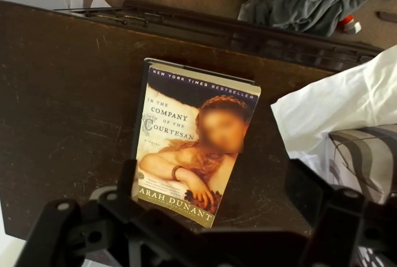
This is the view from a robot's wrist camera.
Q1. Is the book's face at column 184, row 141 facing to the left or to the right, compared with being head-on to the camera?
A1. left

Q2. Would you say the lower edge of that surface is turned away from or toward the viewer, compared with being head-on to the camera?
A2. away

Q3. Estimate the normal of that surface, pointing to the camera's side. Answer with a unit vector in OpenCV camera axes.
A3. [-0.14, 0.46, -0.88]

